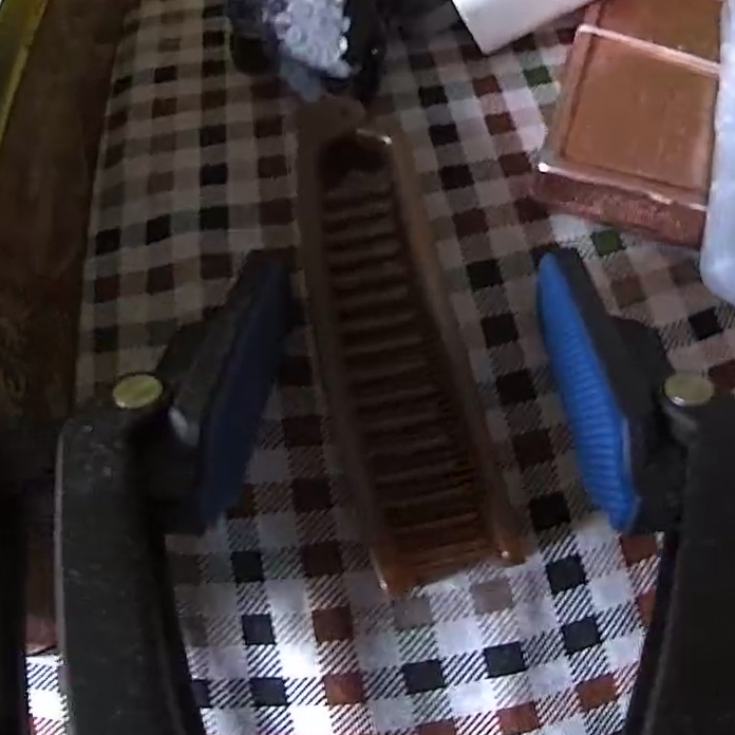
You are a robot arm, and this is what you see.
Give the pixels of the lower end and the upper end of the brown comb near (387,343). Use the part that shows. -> (444,584) and (337,96)
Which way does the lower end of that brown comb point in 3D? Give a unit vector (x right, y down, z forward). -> [0.18, 0.93, -0.31]
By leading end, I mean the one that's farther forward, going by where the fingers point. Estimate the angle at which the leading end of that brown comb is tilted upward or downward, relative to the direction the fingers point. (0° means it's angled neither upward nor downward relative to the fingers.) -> 33 degrees up
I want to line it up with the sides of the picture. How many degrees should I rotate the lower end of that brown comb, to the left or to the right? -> turn it 12 degrees left
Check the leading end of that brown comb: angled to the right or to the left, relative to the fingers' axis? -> left
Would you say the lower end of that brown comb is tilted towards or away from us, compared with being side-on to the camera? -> towards
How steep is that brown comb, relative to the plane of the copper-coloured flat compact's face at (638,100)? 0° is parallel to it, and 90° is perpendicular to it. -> 0 degrees
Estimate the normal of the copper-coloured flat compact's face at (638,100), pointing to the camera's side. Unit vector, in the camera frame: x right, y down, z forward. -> [-0.10, -0.29, -0.95]
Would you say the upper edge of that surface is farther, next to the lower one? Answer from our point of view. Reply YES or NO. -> YES
